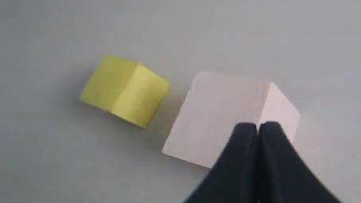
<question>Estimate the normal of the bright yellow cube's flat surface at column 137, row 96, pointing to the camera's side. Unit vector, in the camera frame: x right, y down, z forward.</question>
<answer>(0.72, 0.25, -0.64)</answer>
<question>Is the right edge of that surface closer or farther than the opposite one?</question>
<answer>farther</answer>
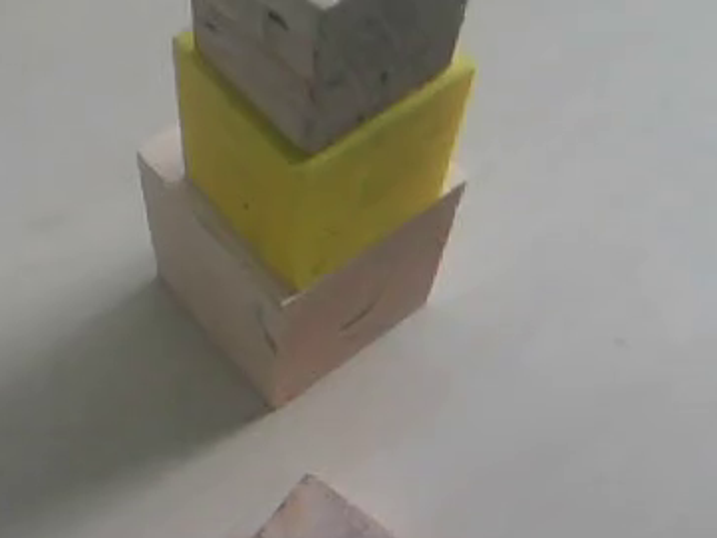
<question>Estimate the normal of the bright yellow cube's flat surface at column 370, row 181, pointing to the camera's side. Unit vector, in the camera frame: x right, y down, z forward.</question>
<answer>(0.64, 0.67, -0.38)</answer>
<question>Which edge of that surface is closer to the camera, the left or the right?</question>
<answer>the left edge</answer>
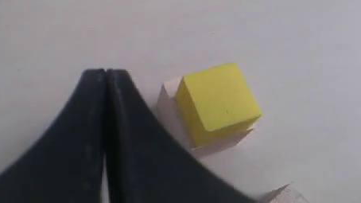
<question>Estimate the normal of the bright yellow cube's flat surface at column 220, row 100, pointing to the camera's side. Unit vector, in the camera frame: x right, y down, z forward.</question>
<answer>(0.15, -0.33, -0.93)</answer>
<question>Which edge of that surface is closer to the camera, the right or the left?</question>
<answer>the left edge</answer>
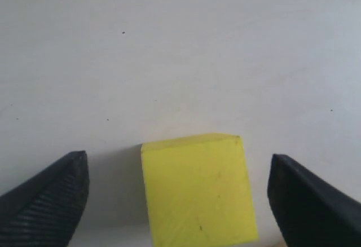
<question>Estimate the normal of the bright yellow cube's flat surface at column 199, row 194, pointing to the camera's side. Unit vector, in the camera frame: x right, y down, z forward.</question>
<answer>(0.11, -0.02, -0.99)</answer>
